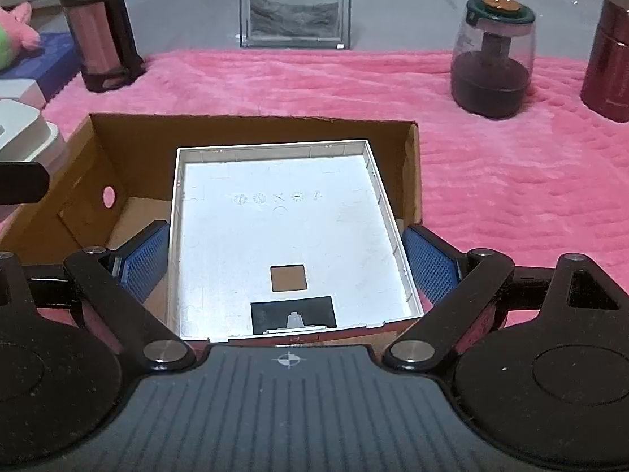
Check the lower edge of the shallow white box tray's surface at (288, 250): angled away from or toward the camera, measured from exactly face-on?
Toward.
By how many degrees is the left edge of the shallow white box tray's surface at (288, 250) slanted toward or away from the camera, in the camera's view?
Toward by 3°.
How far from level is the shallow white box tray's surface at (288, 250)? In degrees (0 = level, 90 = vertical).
10°.
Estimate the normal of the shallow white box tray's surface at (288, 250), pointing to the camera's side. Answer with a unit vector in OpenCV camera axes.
[0.09, -0.54, -0.84]
